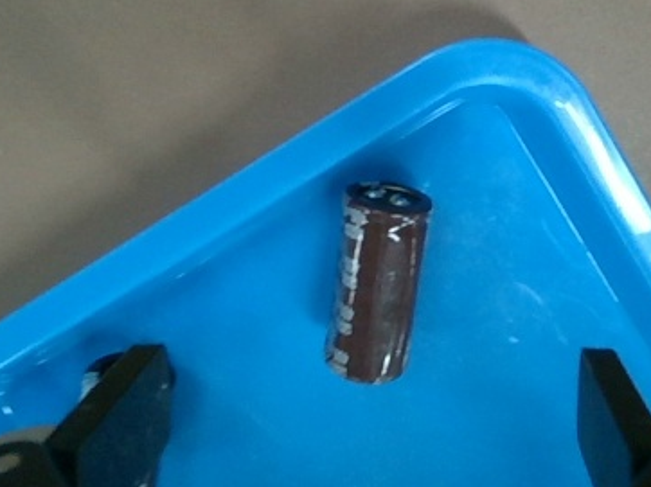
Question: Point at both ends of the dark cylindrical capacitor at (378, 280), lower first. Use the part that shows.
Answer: (365, 382) and (391, 183)

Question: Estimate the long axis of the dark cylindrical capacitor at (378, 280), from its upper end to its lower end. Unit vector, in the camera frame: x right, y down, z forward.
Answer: (-0.10, 0.92, 0.38)

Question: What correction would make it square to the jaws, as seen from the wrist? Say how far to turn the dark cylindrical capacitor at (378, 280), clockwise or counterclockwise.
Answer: turn it 9 deg CCW

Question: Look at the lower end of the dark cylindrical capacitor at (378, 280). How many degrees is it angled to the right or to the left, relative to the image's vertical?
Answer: 8 deg left

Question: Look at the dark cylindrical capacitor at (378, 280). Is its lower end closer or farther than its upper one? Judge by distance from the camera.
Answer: farther

